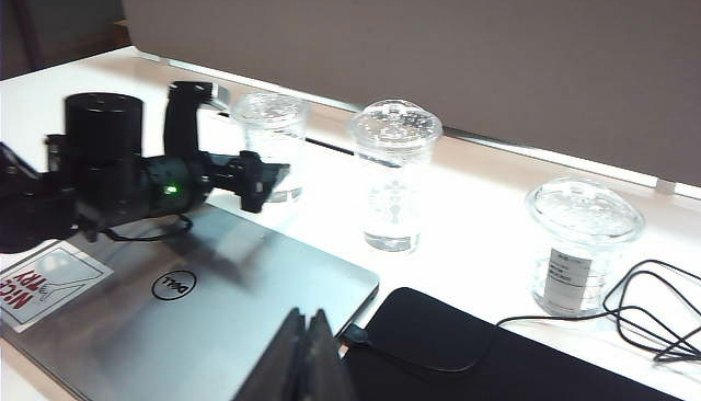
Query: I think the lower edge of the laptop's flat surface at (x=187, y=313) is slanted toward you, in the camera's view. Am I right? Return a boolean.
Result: True
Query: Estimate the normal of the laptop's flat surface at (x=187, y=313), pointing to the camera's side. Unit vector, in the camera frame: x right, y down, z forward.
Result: (-0.02, -0.84, -0.55)
